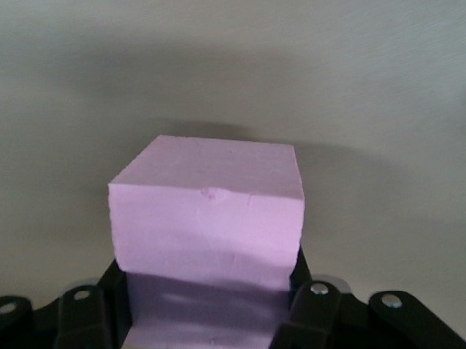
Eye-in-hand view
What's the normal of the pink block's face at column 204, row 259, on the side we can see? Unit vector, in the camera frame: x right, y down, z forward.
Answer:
x=-0.06, y=0.39, z=-0.92
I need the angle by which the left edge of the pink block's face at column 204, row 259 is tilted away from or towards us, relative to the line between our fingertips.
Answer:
away from us by 3 degrees
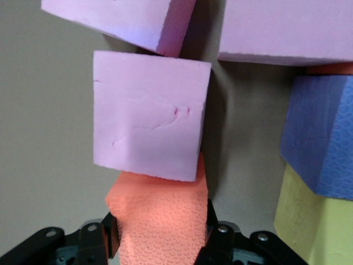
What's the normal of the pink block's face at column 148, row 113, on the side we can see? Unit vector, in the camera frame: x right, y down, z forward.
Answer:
x=-0.16, y=0.24, z=-0.96
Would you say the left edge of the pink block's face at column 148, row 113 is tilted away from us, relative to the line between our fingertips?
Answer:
yes
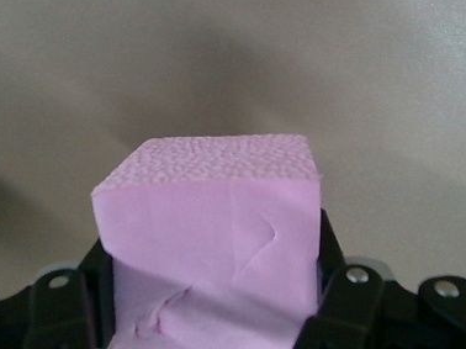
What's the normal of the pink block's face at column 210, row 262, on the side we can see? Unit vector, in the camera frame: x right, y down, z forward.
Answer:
x=-0.07, y=0.32, z=-0.95
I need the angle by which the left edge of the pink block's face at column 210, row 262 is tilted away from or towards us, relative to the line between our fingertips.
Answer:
away from us by 2 degrees
